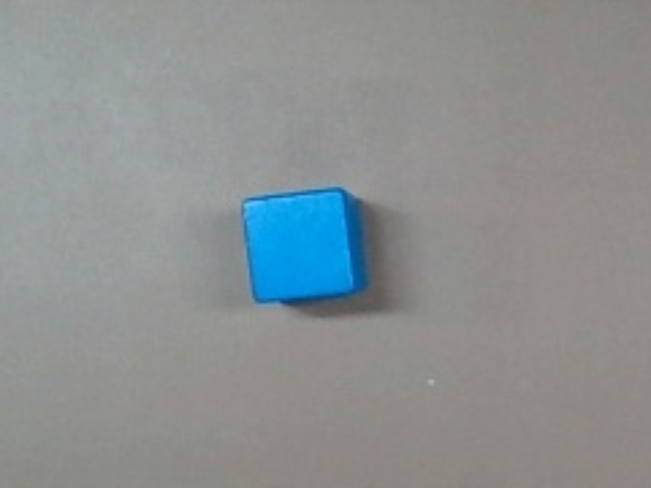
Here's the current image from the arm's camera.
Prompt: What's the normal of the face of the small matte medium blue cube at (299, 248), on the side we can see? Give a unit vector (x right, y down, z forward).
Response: (-0.15, -0.02, -0.99)

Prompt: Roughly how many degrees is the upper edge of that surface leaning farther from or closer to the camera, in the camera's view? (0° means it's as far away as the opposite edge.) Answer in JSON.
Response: {"direction": "farther", "degrees": 1}

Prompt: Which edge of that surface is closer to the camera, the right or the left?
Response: right

